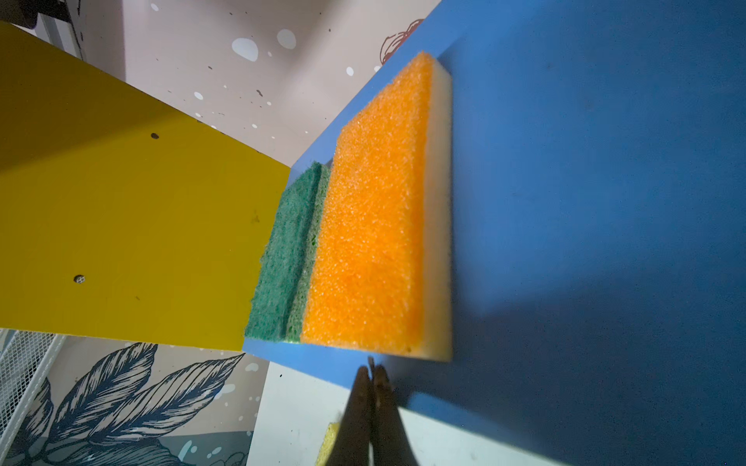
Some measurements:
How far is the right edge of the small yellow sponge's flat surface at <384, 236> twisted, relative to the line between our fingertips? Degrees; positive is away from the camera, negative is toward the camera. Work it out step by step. Normal (right, down, forward): [-0.76, -0.31, -0.57]
Line between the fingertips: [1.00, 0.00, 0.02]
Result: -51
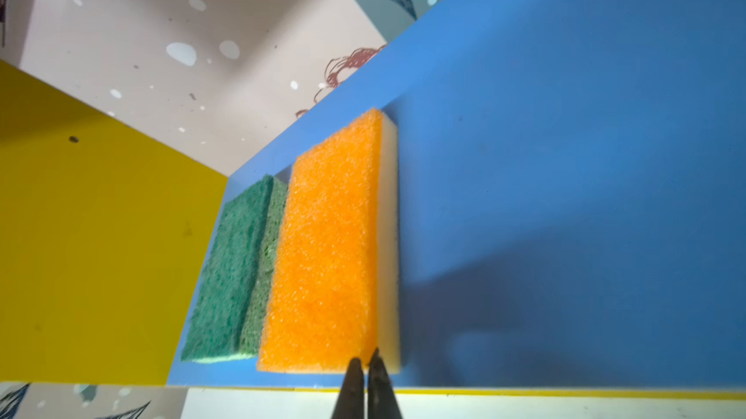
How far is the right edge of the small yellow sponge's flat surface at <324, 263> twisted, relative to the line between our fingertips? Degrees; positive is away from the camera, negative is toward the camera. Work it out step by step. Normal (right, down, forward): [-0.63, -0.37, -0.68]
Line between the fingertips: [1.00, 0.00, 0.04]
Result: -41
